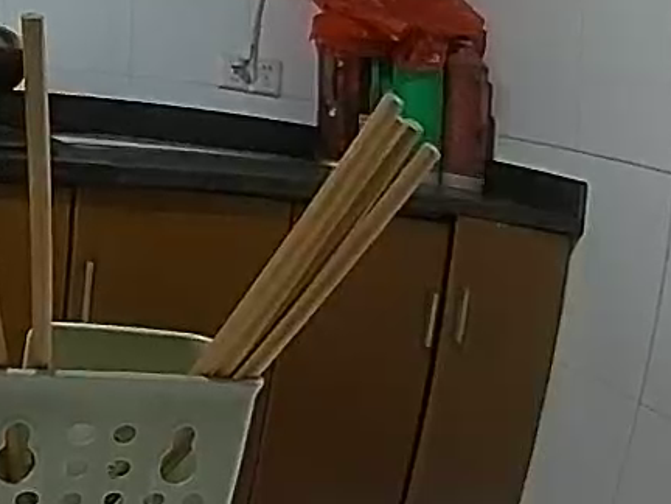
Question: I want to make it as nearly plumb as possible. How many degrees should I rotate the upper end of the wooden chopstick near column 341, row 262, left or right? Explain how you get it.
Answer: Ends: upper column 433, row 144; lower column 244, row 378
Axis, lower to upper (right, down, forward): (0.64, -0.74, -0.21)
Up: (0.17, -0.98, -0.11)
Result: turn it 30° left

